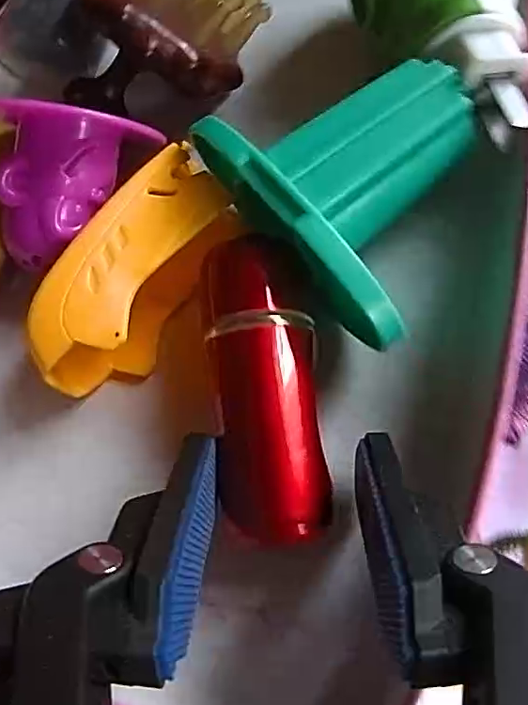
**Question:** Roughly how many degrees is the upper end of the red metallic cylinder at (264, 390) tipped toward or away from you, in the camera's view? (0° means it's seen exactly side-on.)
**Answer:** away from me by 10°

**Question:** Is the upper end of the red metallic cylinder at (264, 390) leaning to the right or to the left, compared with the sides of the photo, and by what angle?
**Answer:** to the left by 7°

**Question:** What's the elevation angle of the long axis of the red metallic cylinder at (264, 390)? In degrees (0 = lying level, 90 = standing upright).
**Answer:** 4°

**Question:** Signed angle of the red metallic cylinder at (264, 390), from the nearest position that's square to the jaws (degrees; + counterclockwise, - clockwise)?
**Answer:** 9

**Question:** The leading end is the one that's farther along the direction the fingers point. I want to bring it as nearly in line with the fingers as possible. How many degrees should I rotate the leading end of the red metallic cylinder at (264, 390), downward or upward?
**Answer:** turn it downward by 57°

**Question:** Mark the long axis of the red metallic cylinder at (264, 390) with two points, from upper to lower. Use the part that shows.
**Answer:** (245, 236) and (285, 544)

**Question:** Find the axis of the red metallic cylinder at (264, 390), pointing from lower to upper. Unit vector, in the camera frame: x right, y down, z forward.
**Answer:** (-0.12, -0.97, 0.22)

